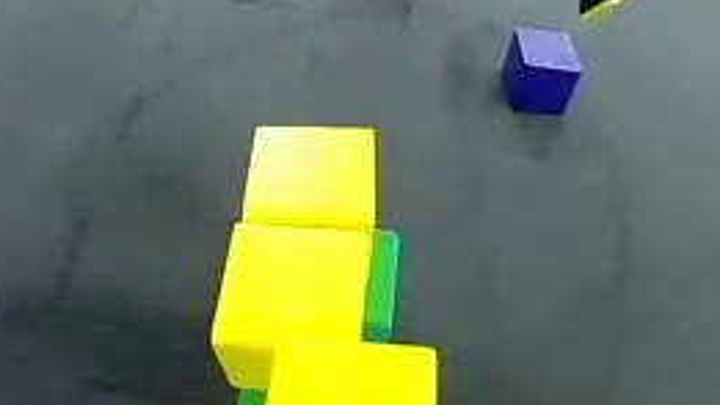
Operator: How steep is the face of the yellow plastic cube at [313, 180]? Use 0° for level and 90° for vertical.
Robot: 2 degrees
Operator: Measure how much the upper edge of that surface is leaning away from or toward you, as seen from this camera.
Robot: away by 37 degrees
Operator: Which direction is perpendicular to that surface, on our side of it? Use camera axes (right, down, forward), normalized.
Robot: (0.05, -0.56, -0.82)
